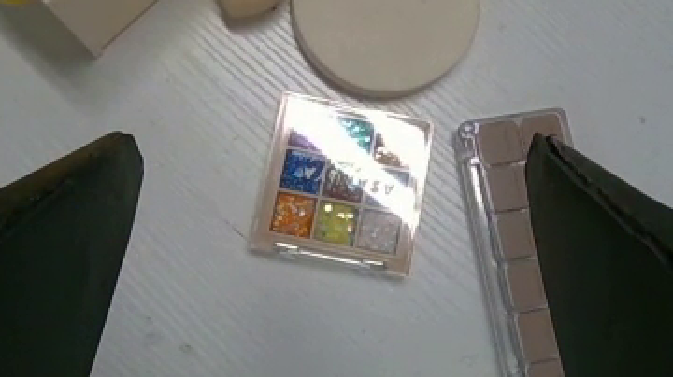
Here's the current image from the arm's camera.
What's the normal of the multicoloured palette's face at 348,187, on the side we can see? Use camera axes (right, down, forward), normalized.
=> x=0.08, y=-0.11, z=-0.99
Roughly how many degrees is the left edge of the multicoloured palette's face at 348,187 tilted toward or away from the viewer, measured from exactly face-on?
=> toward the viewer by 6 deg
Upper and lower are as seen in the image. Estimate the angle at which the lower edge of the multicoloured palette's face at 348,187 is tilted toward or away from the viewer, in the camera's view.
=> toward the viewer by 6 deg
